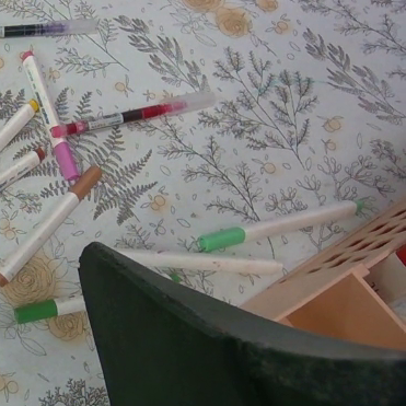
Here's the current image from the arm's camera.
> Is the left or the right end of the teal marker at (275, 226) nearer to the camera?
The left end
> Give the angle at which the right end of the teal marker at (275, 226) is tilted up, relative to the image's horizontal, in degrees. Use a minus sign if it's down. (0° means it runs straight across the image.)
14
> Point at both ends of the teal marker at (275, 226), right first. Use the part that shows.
(365, 204) and (198, 245)
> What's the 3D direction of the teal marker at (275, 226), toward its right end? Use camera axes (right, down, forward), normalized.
x=0.86, y=-0.24, z=0.46
